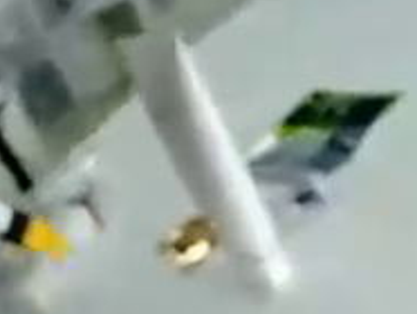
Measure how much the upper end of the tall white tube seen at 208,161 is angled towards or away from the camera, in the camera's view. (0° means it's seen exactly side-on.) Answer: 26 deg towards the camera
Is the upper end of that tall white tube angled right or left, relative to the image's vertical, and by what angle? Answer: 28 deg left
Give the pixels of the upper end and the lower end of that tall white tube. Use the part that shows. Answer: 140,33 and 279,290
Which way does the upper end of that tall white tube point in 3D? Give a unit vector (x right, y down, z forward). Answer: (-0.44, -0.81, -0.39)
